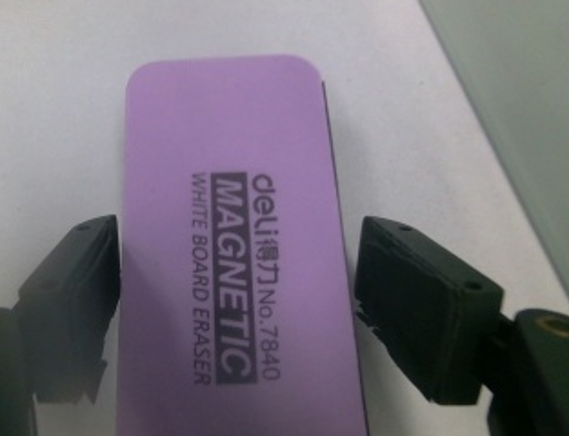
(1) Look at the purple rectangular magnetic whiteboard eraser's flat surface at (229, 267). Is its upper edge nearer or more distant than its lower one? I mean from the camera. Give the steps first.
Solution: Normal (right, down, forward): x=0.14, y=-0.28, z=-0.95
Result: more distant
